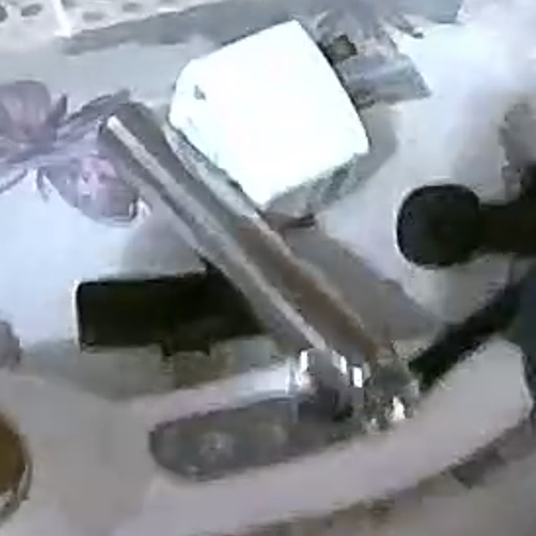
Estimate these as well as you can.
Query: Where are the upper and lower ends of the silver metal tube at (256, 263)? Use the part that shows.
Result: (111, 107) and (401, 417)
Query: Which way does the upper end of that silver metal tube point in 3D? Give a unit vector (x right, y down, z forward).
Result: (-0.57, -0.61, 0.56)
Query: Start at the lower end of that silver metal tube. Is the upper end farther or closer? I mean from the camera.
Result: Farther.
